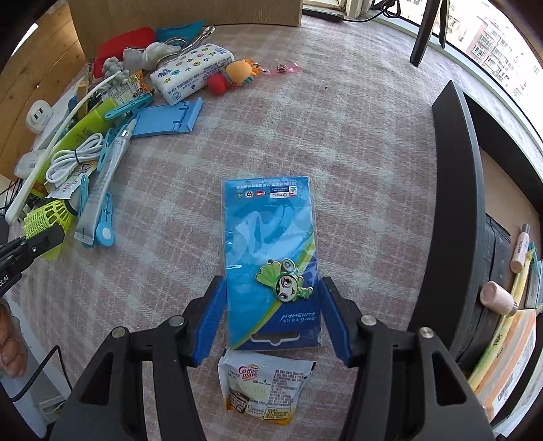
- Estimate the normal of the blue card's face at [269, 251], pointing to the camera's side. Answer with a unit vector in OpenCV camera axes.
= [-0.03, -0.24, -0.97]
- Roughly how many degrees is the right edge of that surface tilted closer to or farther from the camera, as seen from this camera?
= 2 deg closer to the camera
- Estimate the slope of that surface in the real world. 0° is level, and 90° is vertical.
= 1 deg
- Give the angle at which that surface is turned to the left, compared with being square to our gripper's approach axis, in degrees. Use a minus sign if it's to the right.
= 2
